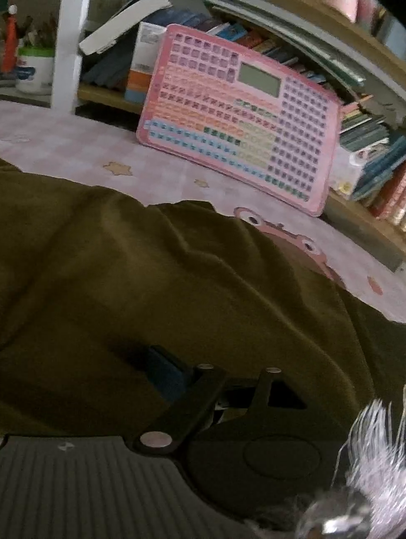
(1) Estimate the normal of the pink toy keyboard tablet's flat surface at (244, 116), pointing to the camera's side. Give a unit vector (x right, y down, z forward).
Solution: [0.15, 0.24, -0.96]
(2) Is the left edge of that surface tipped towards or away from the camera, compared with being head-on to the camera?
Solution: Towards
